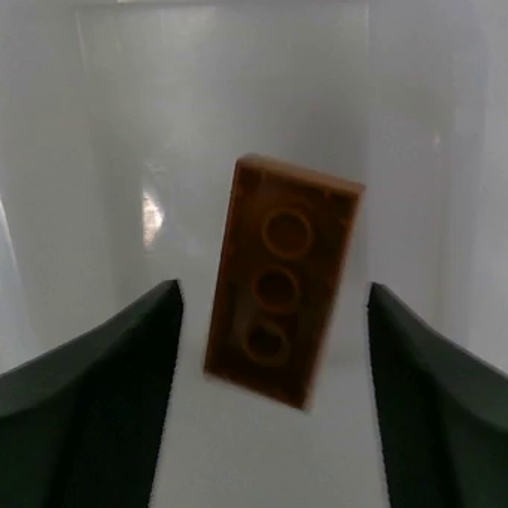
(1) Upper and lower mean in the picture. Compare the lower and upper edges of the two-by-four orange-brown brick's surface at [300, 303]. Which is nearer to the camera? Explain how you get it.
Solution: Normal (right, down, forward): [-0.23, 0.19, -0.96]
Result: The upper edge
